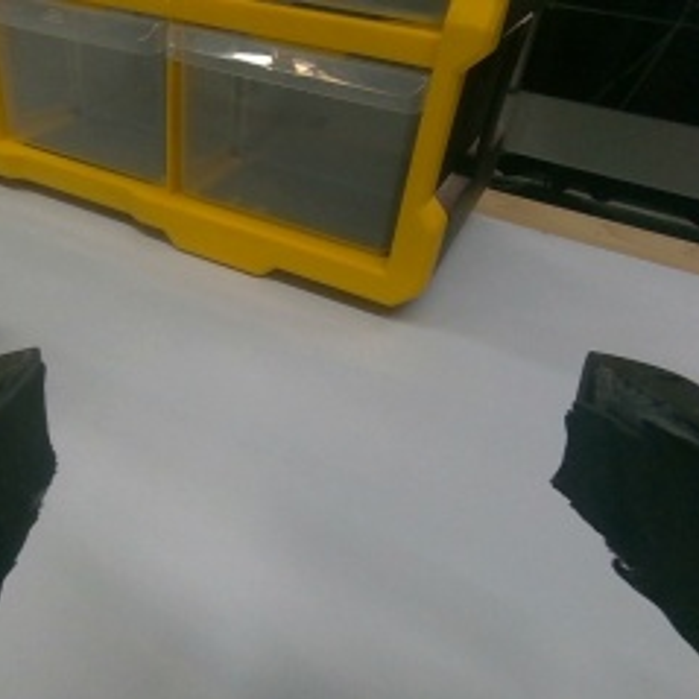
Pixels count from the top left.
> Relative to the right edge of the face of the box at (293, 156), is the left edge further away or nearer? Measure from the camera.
further away
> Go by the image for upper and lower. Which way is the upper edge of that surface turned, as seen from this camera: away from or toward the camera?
toward
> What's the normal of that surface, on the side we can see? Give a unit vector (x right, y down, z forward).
[-0.38, 0.52, -0.77]
